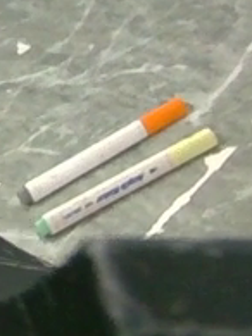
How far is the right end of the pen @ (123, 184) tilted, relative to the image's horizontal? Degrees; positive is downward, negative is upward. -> -29
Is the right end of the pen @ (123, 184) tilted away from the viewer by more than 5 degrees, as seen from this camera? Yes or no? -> yes
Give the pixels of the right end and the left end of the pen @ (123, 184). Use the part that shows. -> (215, 134) and (36, 231)
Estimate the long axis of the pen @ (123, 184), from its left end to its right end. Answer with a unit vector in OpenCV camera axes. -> (0.83, -0.50, 0.24)
